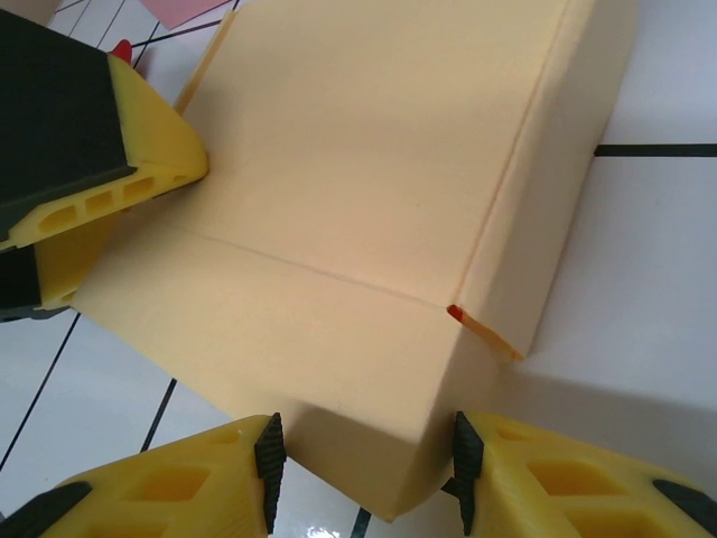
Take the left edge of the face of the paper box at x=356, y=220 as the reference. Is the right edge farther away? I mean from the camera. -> no
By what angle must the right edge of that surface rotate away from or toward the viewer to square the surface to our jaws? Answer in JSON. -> {"turn": "away", "degrees": 30}
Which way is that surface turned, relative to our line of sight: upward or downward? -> up
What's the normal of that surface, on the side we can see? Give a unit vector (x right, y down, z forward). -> x=-0.51, y=-0.36, z=-0.78
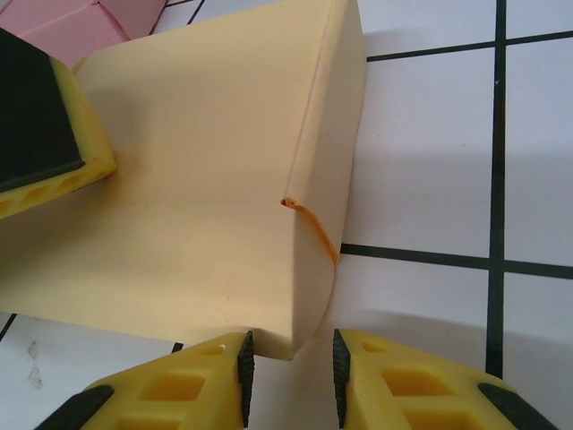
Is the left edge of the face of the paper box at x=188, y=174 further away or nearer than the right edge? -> further away
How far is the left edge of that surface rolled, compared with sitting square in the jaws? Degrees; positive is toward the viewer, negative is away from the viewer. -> -19
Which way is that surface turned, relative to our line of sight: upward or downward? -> up
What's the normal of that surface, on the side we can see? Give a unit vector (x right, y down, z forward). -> x=-0.35, y=-0.44, z=-0.83
